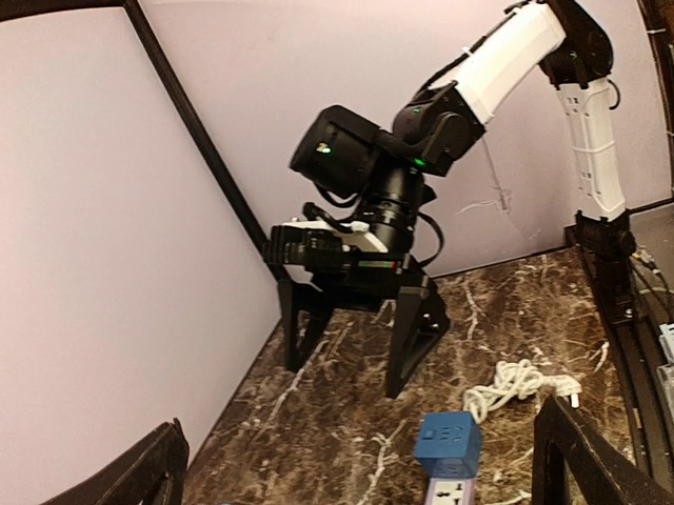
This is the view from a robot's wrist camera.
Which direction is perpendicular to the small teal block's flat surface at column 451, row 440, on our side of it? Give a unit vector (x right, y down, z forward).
(-0.48, -0.79, -0.39)
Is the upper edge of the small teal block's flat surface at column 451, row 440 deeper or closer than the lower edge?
Deeper.
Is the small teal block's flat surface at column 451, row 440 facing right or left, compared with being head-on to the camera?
Left.
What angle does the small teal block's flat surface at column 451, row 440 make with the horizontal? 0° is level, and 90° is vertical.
3°.
